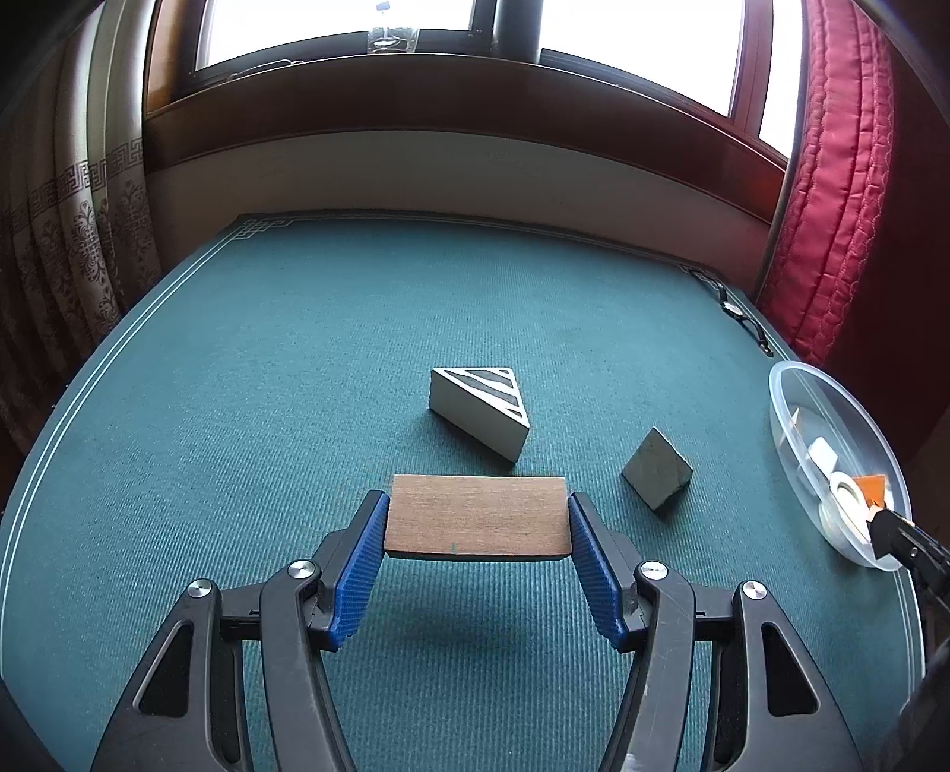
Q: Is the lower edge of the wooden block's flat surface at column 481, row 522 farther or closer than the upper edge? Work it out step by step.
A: Normal (right, down, forward): (0.02, -0.59, -0.81)
Result: Closer
